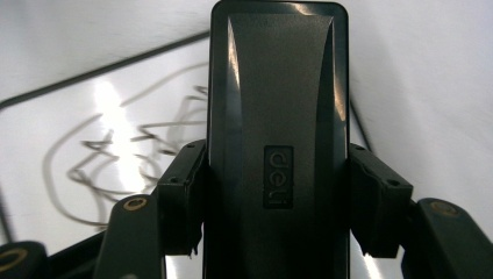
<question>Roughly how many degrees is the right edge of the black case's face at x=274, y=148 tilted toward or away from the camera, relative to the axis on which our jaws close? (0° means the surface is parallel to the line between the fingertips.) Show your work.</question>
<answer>Normal (right, down, forward): [0.00, -0.04, -1.00]
Line between the fingertips: [1.00, 0.01, 0.01]
Result: 1° toward</answer>
